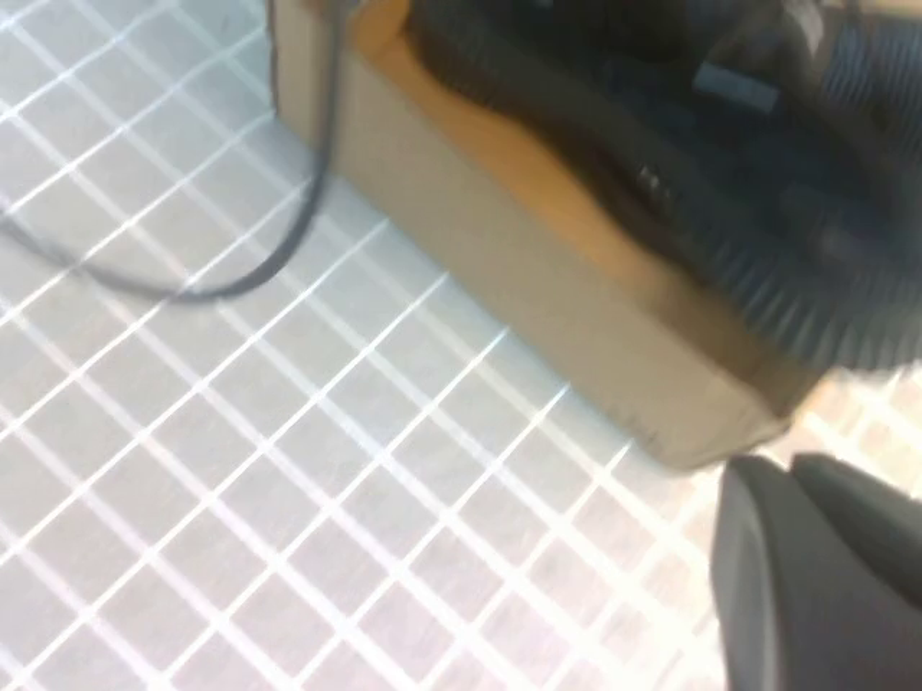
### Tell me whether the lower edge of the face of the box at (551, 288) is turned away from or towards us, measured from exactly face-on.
Away.

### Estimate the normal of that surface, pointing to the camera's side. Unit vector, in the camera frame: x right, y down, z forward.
[-0.66, 0.68, -0.32]

